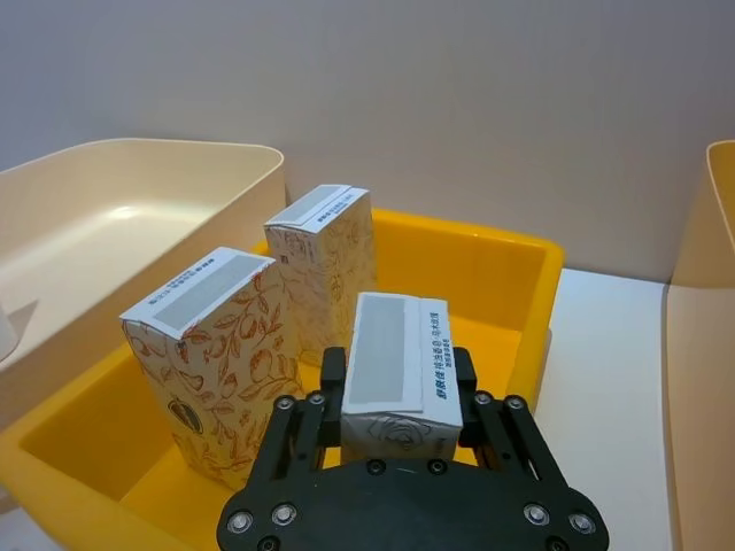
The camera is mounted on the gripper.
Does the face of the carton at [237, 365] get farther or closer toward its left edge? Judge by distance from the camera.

closer

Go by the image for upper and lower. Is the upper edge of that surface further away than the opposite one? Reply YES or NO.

NO

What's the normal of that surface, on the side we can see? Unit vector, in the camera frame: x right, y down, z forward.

(0.89, 0.18, -0.41)

